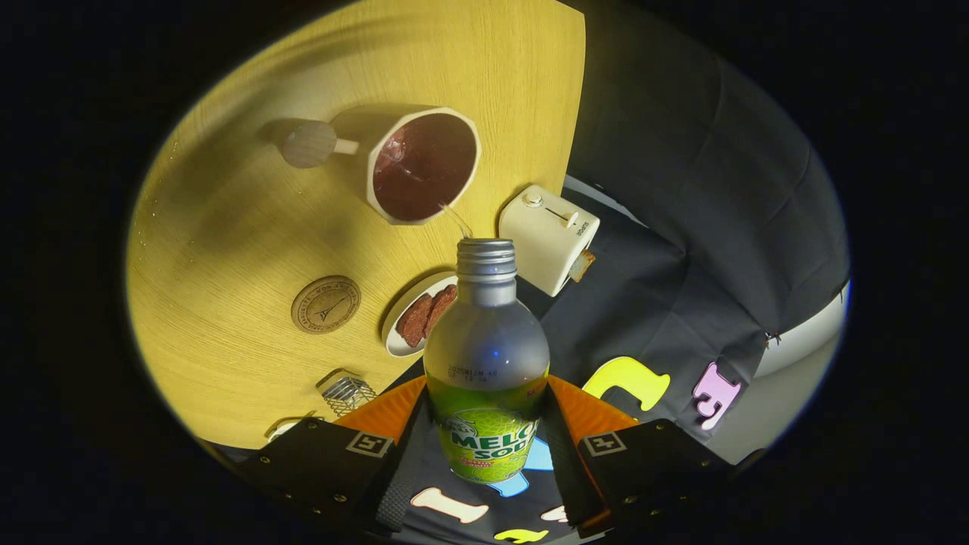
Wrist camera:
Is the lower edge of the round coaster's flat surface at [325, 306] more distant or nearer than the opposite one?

more distant

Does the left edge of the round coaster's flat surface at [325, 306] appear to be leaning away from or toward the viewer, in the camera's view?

toward the viewer

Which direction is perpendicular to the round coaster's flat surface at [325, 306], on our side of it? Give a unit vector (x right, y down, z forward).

x=0.75, y=0.54, z=-0.38

